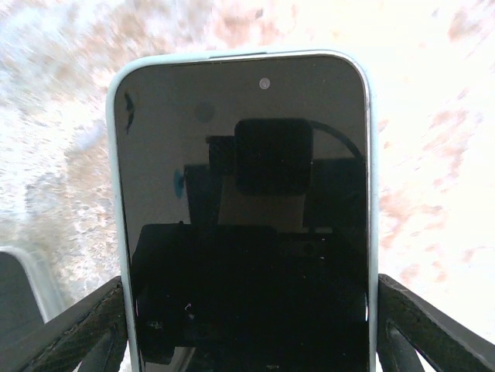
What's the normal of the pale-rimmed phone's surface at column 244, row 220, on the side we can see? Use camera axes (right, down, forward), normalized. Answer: [-0.02, 0.09, -1.00]
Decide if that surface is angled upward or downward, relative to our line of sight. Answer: downward
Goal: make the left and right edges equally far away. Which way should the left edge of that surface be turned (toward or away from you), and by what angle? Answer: turn it toward me by 1°
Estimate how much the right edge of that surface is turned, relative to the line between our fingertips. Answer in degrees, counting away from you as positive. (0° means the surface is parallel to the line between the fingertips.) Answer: -1
